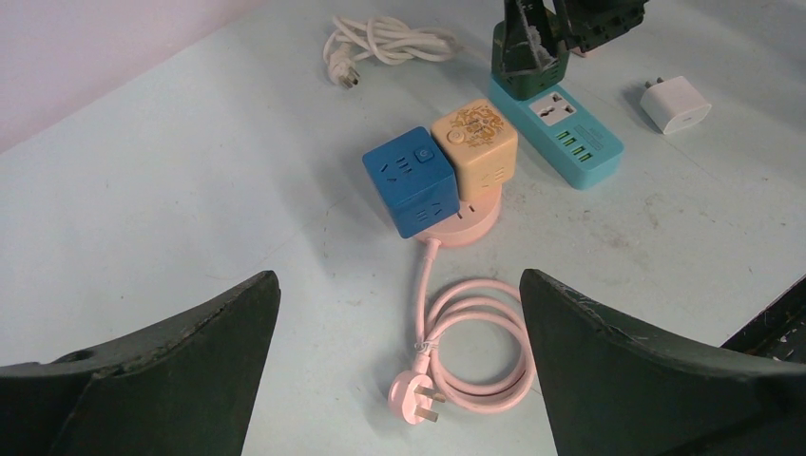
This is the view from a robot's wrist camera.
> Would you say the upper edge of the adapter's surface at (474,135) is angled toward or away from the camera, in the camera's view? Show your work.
Normal (right, down, forward): (-0.17, -0.46, -0.87)
Result: Away from the camera
